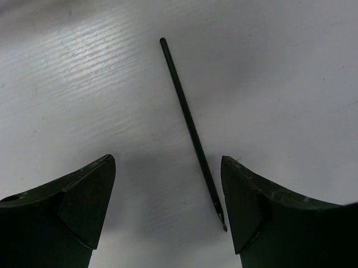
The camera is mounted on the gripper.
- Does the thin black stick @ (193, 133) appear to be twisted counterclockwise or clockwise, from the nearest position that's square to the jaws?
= Counterclockwise
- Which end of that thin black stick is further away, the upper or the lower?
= The lower end
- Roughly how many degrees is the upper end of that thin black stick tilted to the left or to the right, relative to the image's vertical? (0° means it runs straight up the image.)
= 18 degrees to the left
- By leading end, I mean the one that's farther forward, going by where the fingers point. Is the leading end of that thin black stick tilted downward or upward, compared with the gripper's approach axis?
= Upward
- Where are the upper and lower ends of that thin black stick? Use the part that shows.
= (161, 37) and (225, 231)
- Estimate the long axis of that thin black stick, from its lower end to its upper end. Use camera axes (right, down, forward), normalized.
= [-0.32, -0.92, -0.24]
